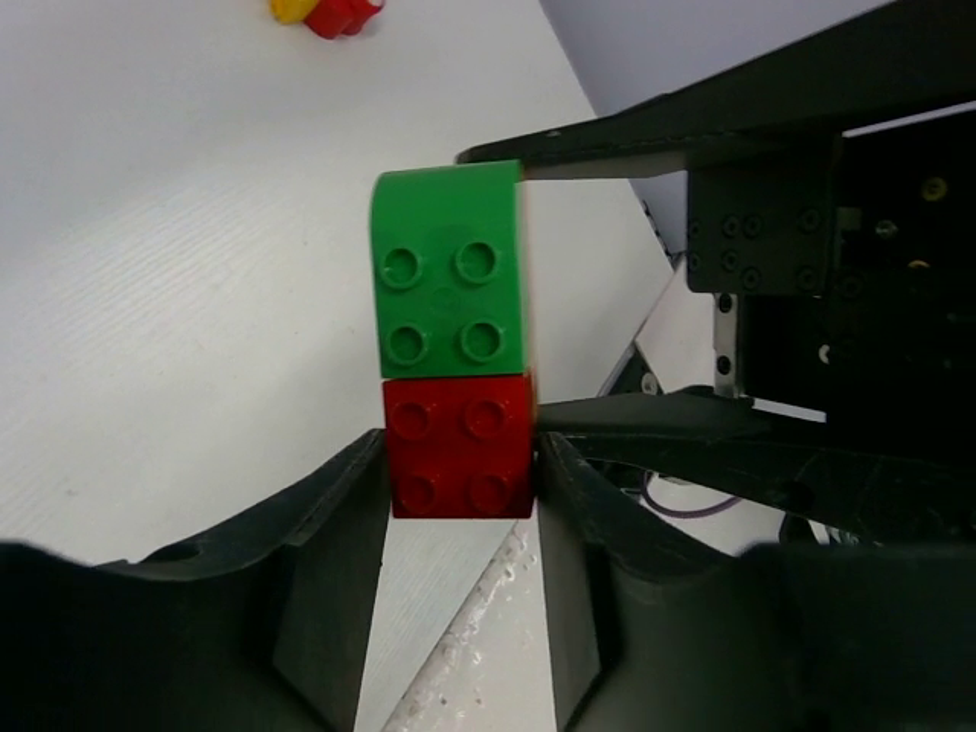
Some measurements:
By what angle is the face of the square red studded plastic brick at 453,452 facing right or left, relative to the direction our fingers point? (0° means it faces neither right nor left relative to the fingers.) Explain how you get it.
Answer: Normal (right, down, forward): (-0.03, 0.19, -0.98)
Fingers: (0.00, -0.76, 0.65)
Result: left by 2°
